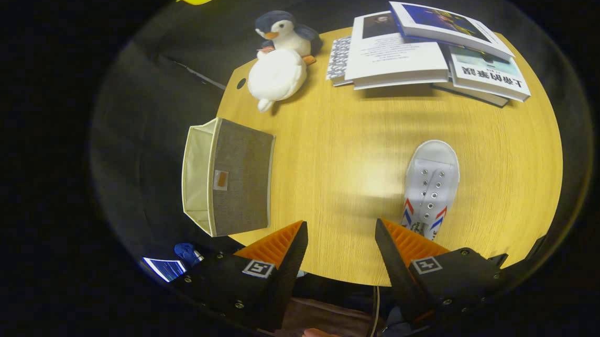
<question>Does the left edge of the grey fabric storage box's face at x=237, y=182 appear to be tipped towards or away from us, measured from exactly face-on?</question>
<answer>towards</answer>
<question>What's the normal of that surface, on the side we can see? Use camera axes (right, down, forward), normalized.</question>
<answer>(0.84, 0.04, -0.54)</answer>
